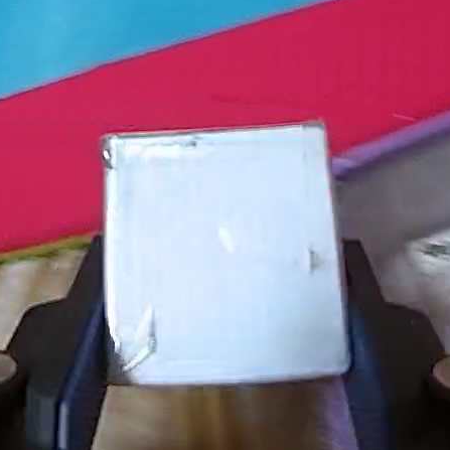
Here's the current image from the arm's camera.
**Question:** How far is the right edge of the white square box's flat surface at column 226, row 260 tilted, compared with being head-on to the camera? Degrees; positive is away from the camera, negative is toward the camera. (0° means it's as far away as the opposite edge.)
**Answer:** -3

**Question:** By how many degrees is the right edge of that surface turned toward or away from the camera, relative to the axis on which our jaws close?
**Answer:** Toward the camera by 3°

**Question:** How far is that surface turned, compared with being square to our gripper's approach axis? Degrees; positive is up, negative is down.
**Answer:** 41

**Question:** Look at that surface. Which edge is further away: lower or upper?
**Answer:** The upper edge

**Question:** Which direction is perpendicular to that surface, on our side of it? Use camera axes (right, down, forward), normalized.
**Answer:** [-0.05, -0.24, -0.97]

